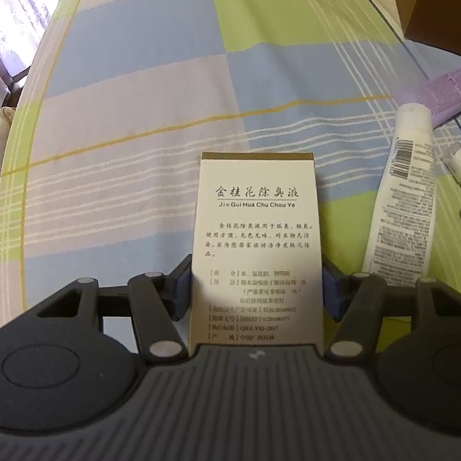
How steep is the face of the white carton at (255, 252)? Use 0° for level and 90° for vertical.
0°
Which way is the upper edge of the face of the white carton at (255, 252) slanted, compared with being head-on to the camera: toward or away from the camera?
away from the camera
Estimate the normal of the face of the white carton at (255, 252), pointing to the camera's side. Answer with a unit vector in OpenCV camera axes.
x=-0.08, y=-0.28, z=-0.96
